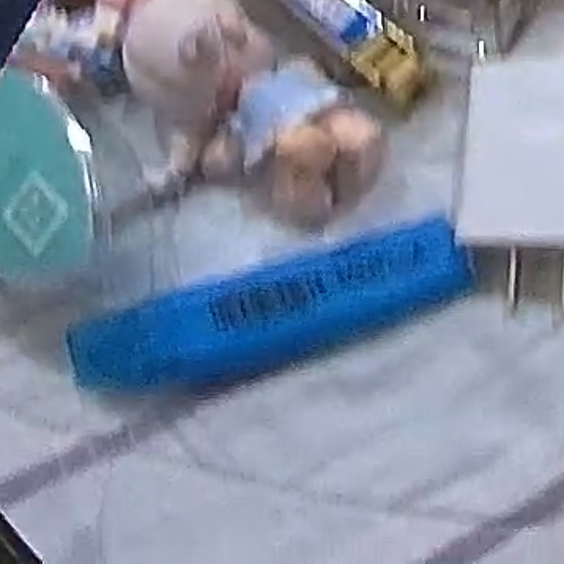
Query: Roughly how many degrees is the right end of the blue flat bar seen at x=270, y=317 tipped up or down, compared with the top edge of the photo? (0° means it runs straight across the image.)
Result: 18° up
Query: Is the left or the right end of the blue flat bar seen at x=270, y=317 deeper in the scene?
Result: The left end
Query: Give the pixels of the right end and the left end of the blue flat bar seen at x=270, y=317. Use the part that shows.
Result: x=464, y=244 and x=72, y=372
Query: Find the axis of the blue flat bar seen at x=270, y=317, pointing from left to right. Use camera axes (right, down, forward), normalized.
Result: x=0.92, y=-0.37, z=-0.16
